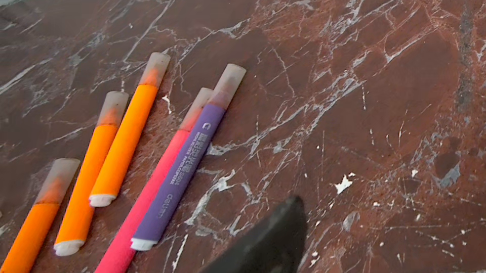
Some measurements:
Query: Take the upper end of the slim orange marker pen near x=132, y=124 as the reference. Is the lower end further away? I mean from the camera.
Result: no
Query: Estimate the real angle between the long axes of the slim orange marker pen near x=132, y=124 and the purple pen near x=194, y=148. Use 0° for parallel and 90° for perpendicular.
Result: 19°
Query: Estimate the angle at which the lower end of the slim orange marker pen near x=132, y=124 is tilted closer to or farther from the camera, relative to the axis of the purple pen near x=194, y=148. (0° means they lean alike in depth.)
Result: closer by 17°
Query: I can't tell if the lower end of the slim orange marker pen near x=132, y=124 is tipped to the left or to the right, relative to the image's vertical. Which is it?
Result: left
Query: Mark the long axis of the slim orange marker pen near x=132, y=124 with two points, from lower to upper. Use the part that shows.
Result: x=98, y=207 and x=162, y=53
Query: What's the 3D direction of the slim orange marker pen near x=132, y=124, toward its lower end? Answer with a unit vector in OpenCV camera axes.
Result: (-0.11, 0.91, -0.40)
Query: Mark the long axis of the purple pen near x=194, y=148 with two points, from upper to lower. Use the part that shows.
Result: x=238, y=65 and x=139, y=250
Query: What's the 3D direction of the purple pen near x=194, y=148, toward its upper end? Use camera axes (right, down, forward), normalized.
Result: (0.35, -0.93, 0.16)
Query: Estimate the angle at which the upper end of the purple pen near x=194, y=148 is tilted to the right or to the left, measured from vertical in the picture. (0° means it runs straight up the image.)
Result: right by 28°
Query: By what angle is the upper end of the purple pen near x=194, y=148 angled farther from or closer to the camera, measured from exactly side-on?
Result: farther by 7°
